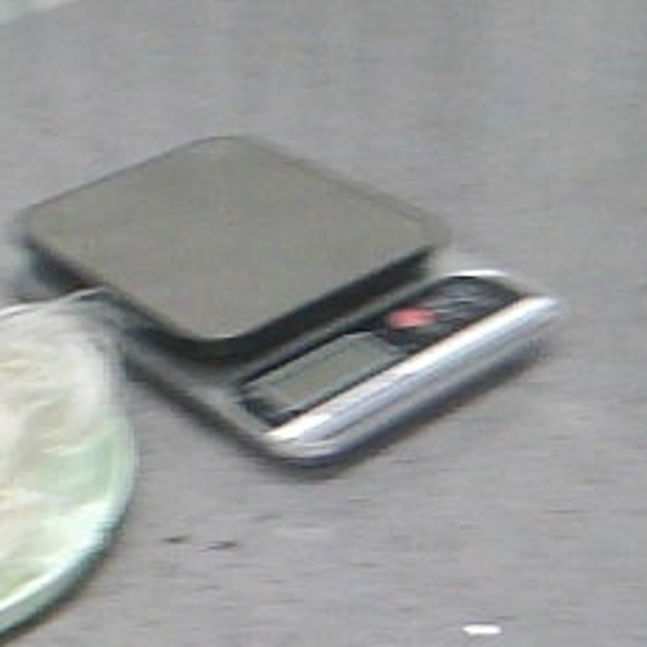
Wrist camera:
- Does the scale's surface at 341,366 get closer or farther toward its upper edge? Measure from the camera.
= Farther
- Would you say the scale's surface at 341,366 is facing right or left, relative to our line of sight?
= Right
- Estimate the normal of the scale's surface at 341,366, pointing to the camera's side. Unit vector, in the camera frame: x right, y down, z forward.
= (0.11, -0.81, -0.58)
